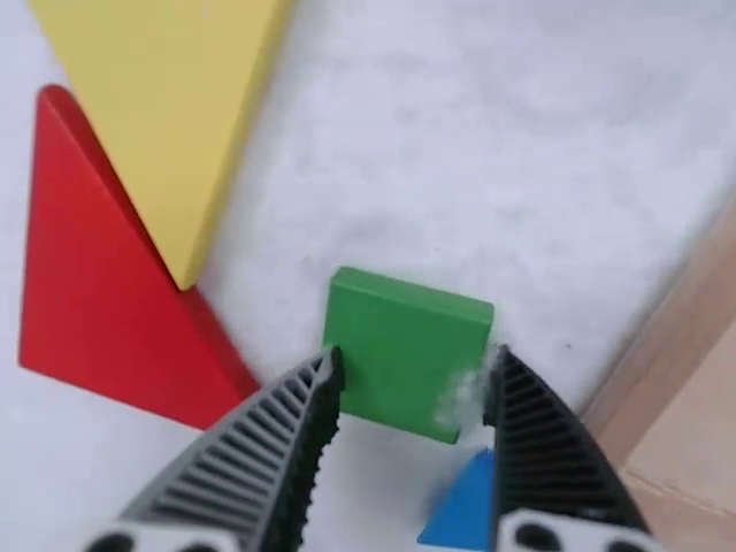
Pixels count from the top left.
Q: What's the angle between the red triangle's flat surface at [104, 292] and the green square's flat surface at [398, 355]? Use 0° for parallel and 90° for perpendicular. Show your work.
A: Normal (right, down, forward): x=-0.12, y=0.38, z=-0.92
Other normal: x=-0.17, y=0.41, z=-0.90
Result: 4°
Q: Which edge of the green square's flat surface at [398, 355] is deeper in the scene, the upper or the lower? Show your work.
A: Normal (right, down, forward): x=-0.17, y=0.41, z=-0.90
Result: lower
